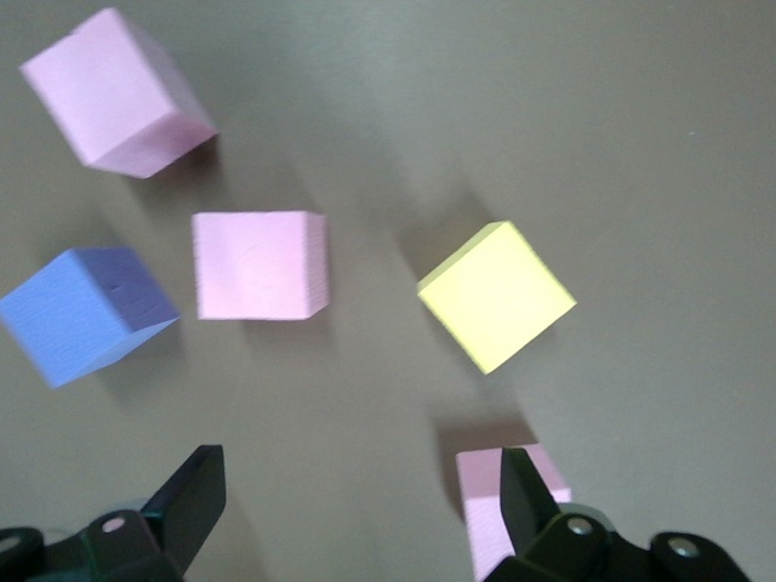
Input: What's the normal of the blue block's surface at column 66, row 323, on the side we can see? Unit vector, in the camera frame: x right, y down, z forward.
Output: (-0.04, 0.12, -0.99)
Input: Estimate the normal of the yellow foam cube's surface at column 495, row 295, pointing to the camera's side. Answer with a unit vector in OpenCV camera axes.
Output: (-0.06, 0.12, -0.99)
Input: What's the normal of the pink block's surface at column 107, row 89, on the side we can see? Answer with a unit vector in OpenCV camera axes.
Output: (-0.03, 0.10, -0.99)
